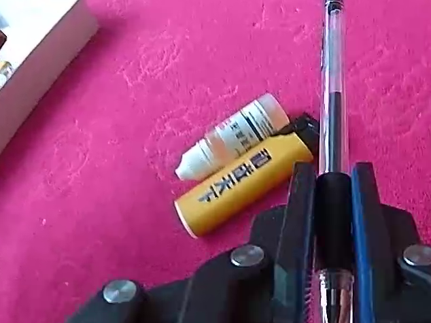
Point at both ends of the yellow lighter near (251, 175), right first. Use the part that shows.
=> (319, 125) and (182, 225)
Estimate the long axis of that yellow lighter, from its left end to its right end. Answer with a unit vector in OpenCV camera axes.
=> [0.81, -0.58, -0.05]
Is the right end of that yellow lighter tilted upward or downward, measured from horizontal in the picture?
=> Upward
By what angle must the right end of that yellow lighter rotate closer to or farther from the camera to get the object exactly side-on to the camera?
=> 0 deg
